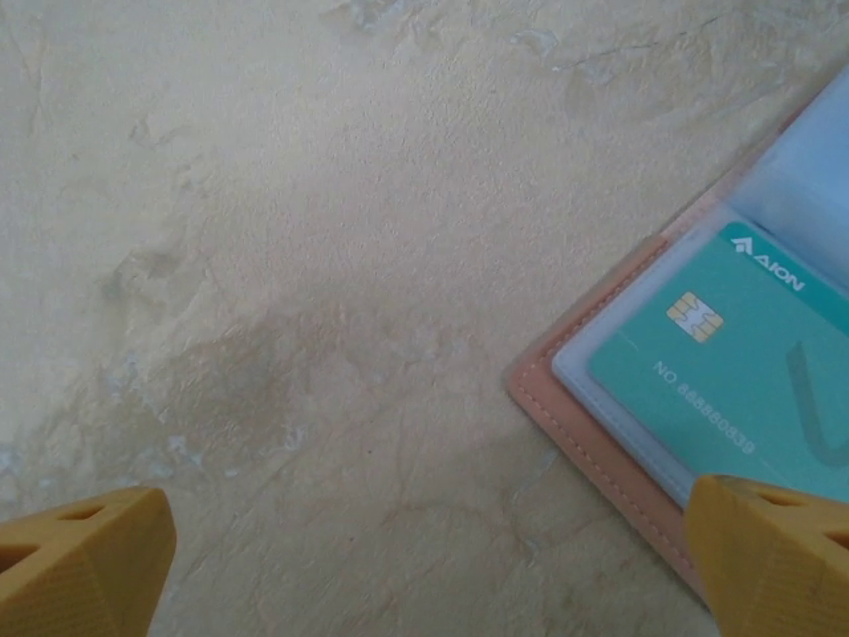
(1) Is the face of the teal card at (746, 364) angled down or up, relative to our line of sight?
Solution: Up
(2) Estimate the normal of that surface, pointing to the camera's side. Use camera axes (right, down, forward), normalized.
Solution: [-0.22, -0.27, -0.94]
